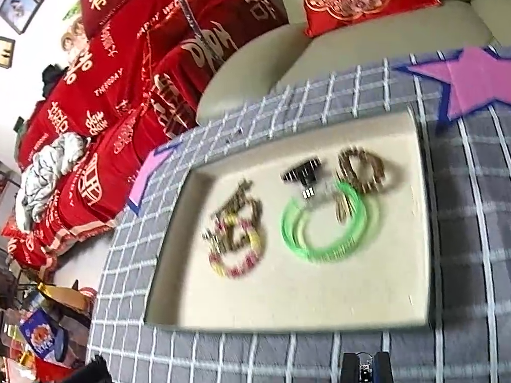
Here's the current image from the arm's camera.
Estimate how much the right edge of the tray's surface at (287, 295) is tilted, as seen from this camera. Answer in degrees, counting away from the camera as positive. -31
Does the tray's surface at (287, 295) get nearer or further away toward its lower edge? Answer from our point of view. nearer
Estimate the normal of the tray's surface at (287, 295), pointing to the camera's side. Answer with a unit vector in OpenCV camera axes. [-0.55, -0.57, -0.62]
